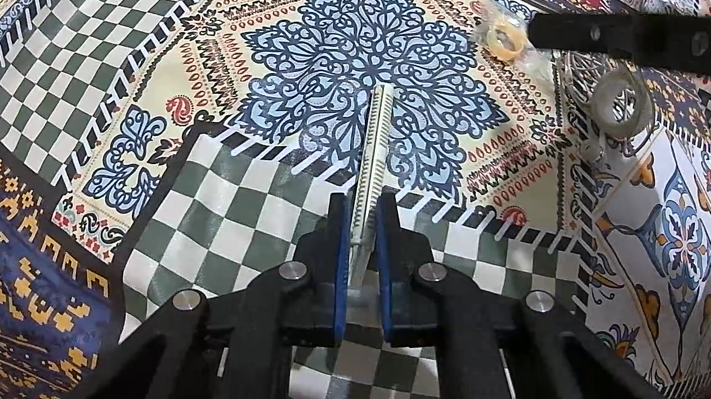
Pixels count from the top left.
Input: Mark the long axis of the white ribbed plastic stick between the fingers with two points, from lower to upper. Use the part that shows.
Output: (x=352, y=287) and (x=385, y=83)
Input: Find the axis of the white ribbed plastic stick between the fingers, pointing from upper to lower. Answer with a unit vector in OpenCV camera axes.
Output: x=-0.16, y=0.93, z=-0.34
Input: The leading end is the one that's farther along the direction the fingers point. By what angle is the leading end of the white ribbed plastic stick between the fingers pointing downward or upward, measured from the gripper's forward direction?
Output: 41° upward
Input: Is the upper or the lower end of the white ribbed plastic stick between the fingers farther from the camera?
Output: the upper end
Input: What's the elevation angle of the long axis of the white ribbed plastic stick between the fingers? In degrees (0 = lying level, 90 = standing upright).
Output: 1°
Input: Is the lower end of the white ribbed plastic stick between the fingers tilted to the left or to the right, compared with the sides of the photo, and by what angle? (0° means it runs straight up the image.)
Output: 9° to the left
